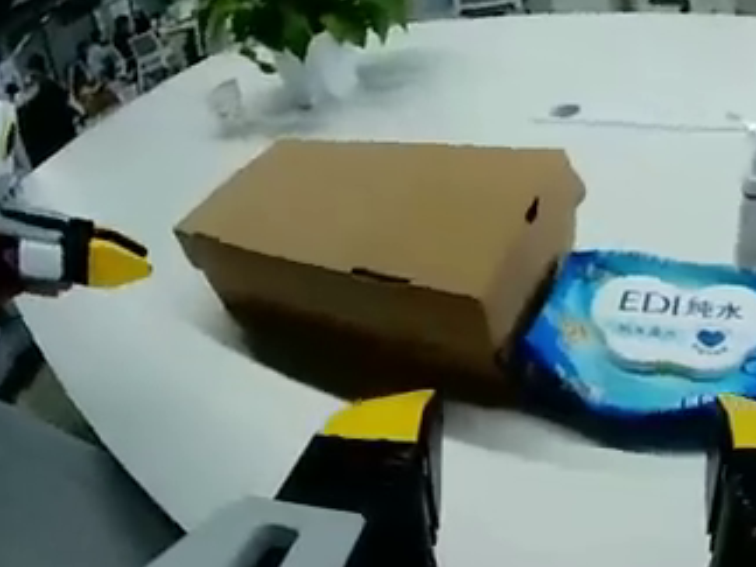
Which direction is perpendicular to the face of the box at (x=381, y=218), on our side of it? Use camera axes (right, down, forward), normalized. [-0.31, -0.71, -0.63]
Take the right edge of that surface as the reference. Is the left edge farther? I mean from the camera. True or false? True.
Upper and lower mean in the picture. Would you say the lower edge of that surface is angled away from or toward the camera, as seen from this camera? Toward the camera.
